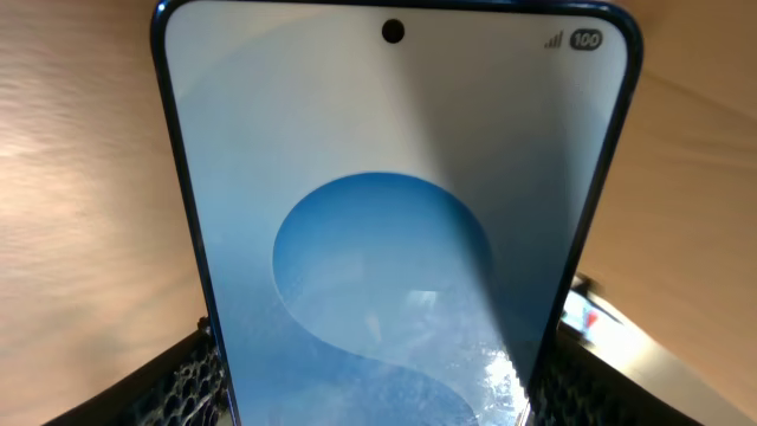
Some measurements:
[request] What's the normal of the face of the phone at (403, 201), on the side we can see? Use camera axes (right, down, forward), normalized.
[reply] x=-0.04, y=0.41, z=-0.91
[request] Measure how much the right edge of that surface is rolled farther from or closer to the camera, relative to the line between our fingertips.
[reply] Closer by 2 degrees.
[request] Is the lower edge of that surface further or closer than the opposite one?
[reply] Further.
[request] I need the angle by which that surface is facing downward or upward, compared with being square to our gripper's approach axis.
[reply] Up by 2 degrees.
